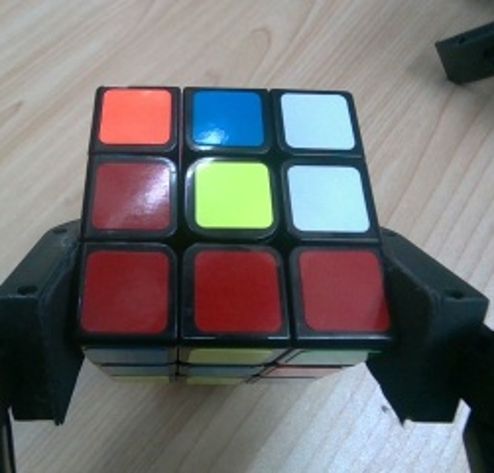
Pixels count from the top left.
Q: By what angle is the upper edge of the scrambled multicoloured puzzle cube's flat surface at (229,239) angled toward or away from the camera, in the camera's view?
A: Away from the camera by 21 degrees
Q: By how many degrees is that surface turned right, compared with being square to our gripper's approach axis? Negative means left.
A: 0
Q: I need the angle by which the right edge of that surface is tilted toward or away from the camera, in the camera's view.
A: Away from the camera by 7 degrees
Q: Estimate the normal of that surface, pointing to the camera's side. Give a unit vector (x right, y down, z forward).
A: [0.15, -0.37, -0.92]
